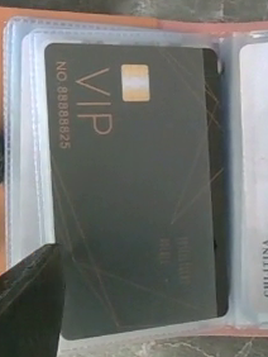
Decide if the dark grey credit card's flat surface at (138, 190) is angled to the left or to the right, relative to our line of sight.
right
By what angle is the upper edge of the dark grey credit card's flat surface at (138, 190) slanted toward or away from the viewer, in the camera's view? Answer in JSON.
{"direction": "away", "degrees": 1}
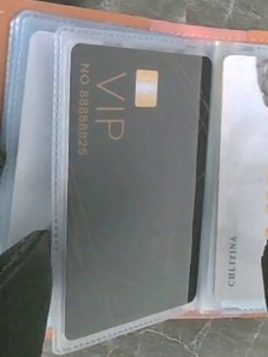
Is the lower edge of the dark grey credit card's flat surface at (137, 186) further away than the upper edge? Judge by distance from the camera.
yes
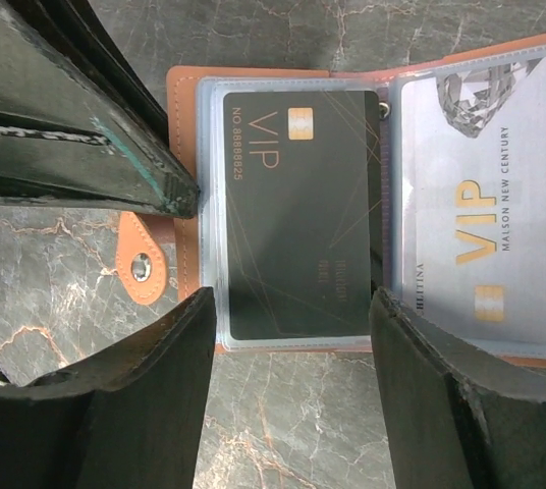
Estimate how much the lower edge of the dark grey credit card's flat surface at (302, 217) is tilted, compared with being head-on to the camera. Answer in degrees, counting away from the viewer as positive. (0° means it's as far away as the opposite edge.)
-4
